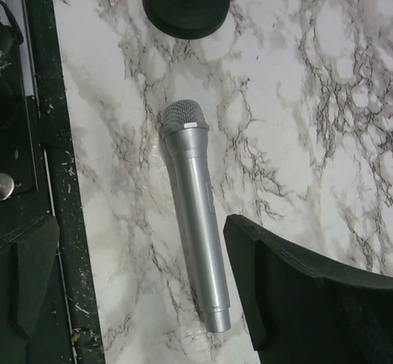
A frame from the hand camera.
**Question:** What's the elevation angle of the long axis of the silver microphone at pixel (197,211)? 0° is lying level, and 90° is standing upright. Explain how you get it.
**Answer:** Ends: upper (178,101); lower (218,332)
Axis, lower to upper (right, down, forward): x=-0.18, y=-0.98, z=0.06
Up: x=0.22, y=-0.19, z=-0.96
Result: 5°

